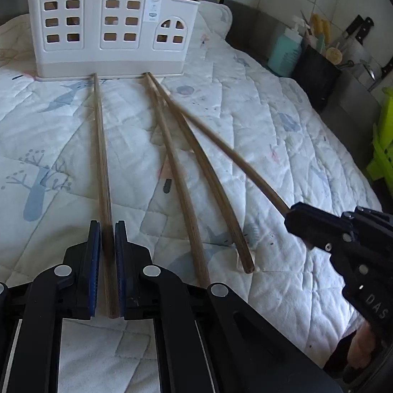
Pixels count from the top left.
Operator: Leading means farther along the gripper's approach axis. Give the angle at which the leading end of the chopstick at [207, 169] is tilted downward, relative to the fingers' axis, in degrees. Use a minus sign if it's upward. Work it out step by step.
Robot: Ends: upper [149, 71]; lower [251, 272]
Axis, lower to upper (right, down, forward): [-0.37, -0.85, 0.37]
Fingers: [-0.38, -0.37, 0.85]
Result: -38
